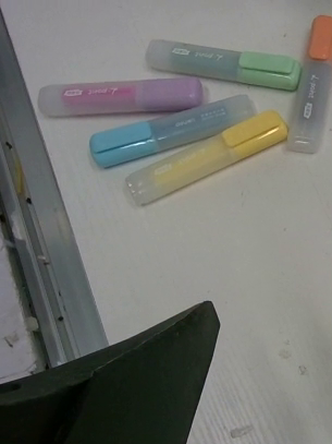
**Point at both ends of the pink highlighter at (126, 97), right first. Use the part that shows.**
(203, 93) and (37, 101)

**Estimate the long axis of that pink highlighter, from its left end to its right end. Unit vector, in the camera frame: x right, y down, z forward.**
[0.92, -0.06, -0.39]

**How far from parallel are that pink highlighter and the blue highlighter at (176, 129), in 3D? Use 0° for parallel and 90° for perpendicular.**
21°

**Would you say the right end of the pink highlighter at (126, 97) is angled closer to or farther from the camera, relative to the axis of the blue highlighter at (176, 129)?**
Closer to the camera

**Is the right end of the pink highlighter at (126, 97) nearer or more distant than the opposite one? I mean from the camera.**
Nearer

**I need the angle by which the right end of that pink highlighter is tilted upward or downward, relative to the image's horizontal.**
3° upward

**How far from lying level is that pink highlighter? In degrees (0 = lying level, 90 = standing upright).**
2°

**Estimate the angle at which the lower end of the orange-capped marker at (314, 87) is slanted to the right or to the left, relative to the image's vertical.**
11° to the left

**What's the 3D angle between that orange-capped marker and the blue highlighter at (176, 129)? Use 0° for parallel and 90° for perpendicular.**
59°

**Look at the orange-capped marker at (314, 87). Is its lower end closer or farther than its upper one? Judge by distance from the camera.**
Closer

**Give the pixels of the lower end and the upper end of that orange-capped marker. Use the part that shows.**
(301, 152) and (329, 16)

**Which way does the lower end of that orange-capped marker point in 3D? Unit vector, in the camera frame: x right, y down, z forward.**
[-0.25, 0.94, -0.24]

